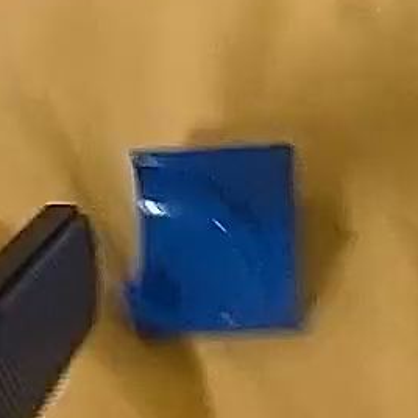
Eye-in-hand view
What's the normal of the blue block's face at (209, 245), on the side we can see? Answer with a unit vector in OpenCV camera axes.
(-0.36, -0.22, -0.90)
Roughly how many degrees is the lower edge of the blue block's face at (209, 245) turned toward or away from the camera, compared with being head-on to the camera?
toward the camera by 12°
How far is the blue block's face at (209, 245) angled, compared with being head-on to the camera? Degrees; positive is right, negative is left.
-22
